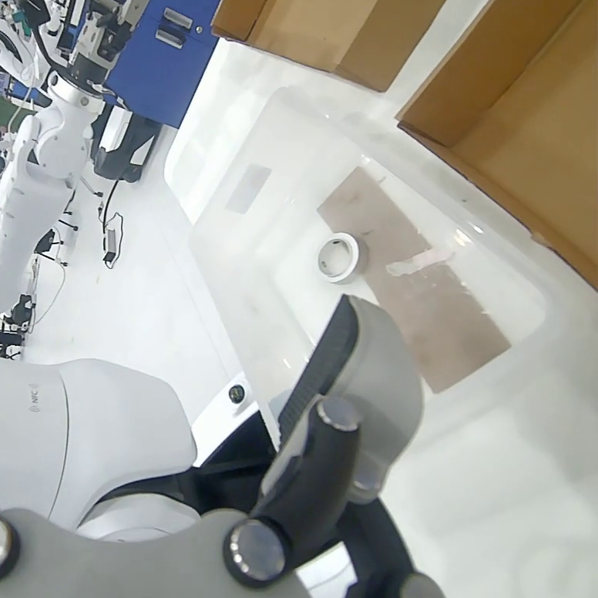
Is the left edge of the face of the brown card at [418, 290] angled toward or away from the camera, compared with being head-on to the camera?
away from the camera

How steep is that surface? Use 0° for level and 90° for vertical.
2 deg

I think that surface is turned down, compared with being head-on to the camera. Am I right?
no

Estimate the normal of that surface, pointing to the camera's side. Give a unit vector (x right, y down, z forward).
[-0.66, -0.16, -0.73]

